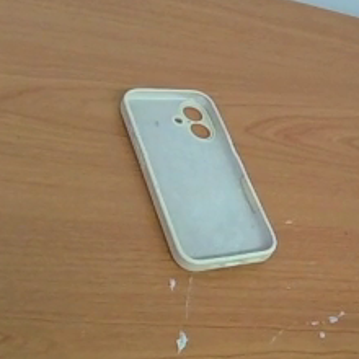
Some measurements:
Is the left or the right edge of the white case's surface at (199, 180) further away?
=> The right edge.
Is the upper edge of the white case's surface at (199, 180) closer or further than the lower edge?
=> Further.
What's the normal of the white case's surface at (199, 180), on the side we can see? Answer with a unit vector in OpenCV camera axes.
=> x=0.34, y=-0.61, z=-0.72
